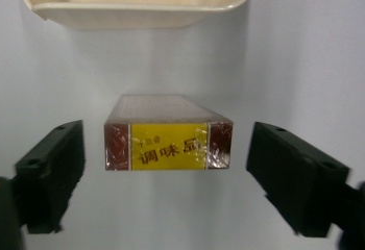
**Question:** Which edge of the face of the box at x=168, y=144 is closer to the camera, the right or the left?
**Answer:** The left edge.

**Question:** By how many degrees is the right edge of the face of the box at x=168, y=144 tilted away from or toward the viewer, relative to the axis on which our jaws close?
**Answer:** Away from the viewer by 2 degrees.

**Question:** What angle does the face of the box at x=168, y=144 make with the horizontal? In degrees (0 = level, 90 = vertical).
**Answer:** 1 degree.

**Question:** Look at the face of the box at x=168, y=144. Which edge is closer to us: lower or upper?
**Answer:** The upper edge.

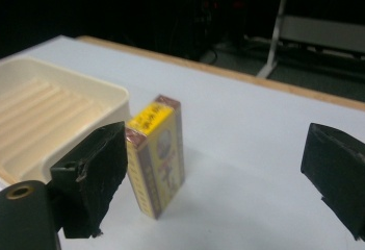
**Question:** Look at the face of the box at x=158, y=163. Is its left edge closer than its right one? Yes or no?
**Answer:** Yes.

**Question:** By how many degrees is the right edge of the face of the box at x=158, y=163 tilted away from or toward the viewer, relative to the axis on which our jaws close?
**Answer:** Away from the viewer by 58 degrees.

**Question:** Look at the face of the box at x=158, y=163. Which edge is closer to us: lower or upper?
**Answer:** The upper edge.

